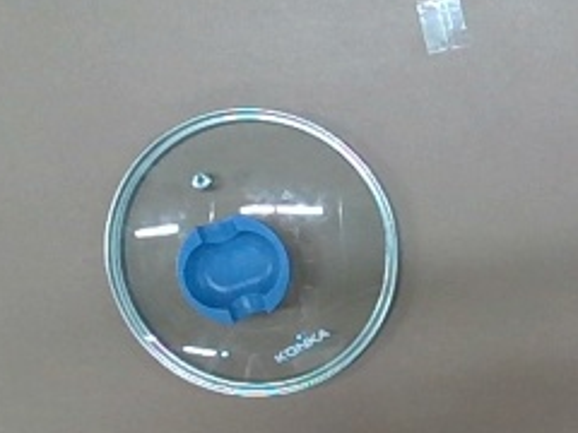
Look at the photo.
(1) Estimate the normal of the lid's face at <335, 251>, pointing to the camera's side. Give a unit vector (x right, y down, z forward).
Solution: (-0.16, 0.15, -0.98)
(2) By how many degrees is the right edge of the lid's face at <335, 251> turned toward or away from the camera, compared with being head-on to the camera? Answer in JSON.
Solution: {"direction": "toward", "degrees": 7}
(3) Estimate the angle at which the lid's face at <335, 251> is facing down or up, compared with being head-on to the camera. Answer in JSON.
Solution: {"direction": "down", "degrees": 11}
